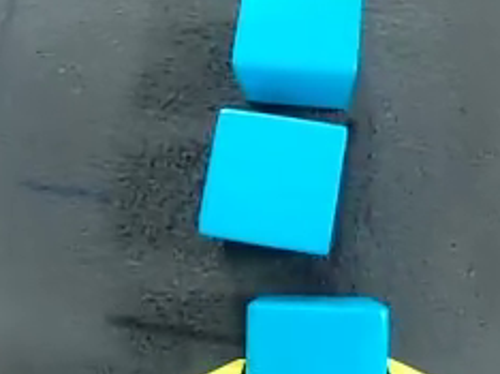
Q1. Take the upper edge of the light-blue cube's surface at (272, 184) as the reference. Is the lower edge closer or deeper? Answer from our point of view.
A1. Closer.

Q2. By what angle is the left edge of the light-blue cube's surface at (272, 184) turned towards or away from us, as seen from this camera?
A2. Away by 4 degrees.

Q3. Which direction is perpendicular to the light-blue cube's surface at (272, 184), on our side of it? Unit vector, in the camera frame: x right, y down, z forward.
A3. x=-0.11, y=-0.14, z=-0.98

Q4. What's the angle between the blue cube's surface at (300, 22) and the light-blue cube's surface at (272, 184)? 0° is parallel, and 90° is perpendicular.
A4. 0 degrees.

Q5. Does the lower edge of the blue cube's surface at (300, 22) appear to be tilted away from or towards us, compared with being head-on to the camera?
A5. Towards.

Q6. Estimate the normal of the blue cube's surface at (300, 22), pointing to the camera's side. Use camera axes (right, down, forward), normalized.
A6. x=-0.12, y=-0.14, z=-0.98

